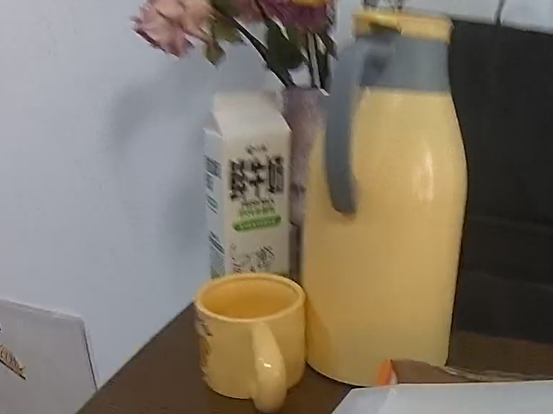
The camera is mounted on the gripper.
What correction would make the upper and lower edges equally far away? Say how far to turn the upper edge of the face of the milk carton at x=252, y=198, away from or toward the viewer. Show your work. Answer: Normal (right, down, forward): (0.35, 0.22, -0.91)
Result: Turn it away from the viewer by 13°.
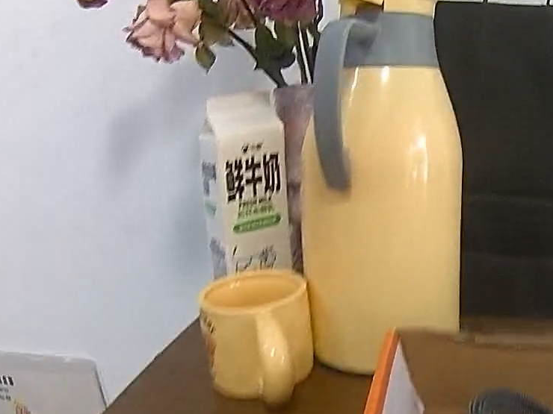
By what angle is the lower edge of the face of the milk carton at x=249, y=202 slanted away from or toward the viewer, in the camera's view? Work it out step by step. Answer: Normal (right, down, forward): (0.35, 0.14, -0.93)
Result: Away by 8°.
